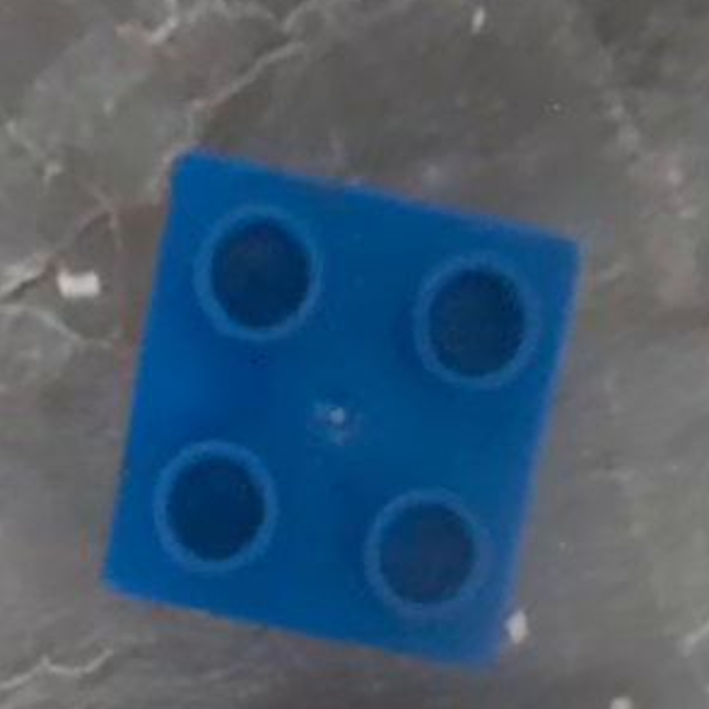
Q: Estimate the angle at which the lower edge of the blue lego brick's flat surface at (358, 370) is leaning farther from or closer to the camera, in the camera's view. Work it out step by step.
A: Normal (right, down, forward): (0.08, -0.02, -1.00)
Result: Closer to the camera by 1°.
